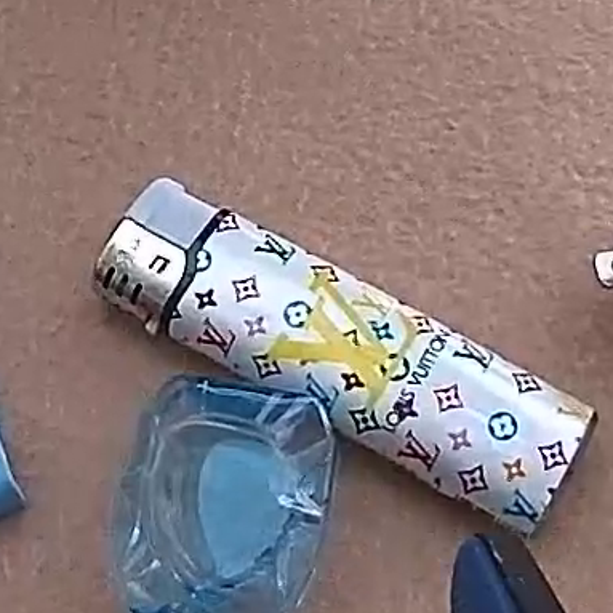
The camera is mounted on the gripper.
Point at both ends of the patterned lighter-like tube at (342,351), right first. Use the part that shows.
(567,476) and (115,227)
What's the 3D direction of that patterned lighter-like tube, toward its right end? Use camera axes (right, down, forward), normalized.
(0.86, 0.46, -0.23)
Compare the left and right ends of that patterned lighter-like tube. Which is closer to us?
Right.
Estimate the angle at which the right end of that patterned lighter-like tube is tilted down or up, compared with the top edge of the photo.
Down by 29°.
